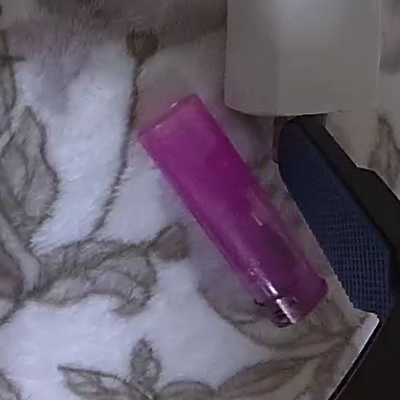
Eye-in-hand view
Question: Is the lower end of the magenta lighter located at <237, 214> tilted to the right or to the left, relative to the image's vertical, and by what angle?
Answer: To the right by 36°.

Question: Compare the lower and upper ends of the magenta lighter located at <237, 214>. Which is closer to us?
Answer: The upper end.

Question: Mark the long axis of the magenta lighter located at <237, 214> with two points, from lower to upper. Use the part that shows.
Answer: <309, 314> and <163, 112>

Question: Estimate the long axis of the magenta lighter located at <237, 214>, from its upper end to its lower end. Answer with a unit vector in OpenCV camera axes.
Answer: (0.54, 0.74, 0.40)

